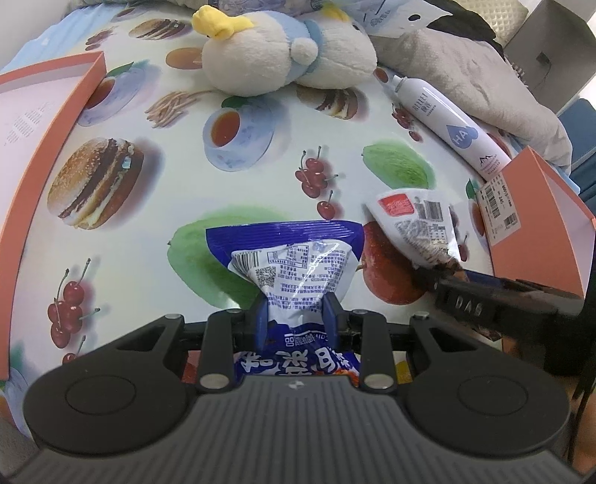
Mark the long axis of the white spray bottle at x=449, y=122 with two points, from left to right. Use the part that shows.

x=392, y=78 and x=500, y=172

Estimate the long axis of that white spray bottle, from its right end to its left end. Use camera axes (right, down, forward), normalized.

x=-0.78, y=-0.63, z=0.05

